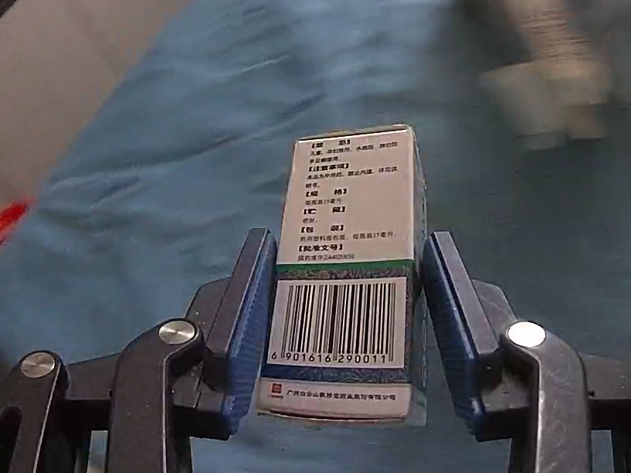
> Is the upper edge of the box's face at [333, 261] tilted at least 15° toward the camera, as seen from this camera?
No.
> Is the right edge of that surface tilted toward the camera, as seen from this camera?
Yes.
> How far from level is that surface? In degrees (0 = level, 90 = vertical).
4°.
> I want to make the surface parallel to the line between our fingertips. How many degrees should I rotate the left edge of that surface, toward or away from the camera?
Turn it 14° toward the camera.
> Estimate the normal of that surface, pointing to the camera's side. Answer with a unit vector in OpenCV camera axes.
[-0.28, -0.46, -0.85]
